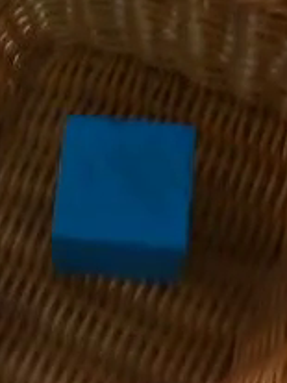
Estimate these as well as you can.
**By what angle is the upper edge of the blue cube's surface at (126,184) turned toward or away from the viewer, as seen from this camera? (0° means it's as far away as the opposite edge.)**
Away by 19 degrees.

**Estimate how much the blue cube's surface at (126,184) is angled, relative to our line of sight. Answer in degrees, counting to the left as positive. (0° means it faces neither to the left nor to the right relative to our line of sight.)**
-4

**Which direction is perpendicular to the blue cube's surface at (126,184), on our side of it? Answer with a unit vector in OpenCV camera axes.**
(0.09, -0.32, -0.94)

